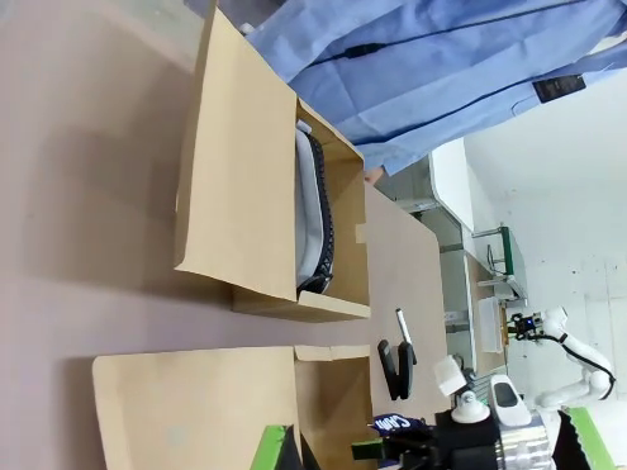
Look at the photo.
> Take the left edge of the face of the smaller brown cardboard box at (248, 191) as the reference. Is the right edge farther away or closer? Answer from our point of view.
farther away
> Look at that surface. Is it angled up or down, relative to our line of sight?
up
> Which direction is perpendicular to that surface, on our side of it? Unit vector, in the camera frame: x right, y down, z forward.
(0.93, -0.13, -0.34)
